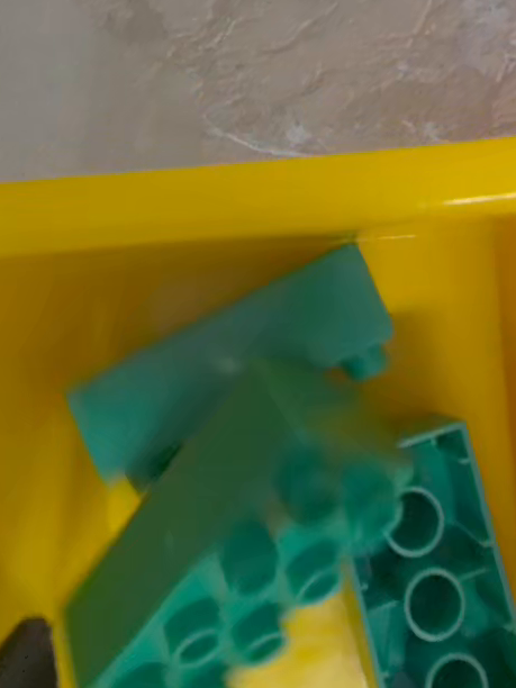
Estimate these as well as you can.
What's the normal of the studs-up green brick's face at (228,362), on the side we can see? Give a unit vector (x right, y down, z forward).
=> x=-0.02, y=0.11, z=-0.99
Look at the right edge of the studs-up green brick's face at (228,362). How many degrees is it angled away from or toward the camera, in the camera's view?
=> 3° toward
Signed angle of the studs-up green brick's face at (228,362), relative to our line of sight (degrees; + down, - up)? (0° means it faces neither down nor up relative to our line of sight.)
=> 7
